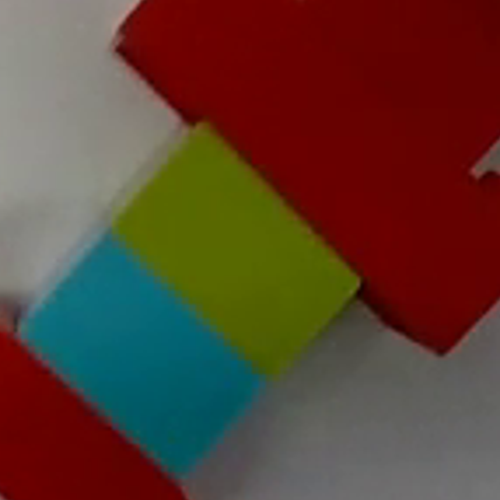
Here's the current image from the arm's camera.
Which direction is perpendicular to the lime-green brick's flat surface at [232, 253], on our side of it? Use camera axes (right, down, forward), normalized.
[0.13, 0.07, -0.99]
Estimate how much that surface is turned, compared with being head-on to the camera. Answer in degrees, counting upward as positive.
-4
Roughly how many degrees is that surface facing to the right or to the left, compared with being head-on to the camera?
7 degrees to the right
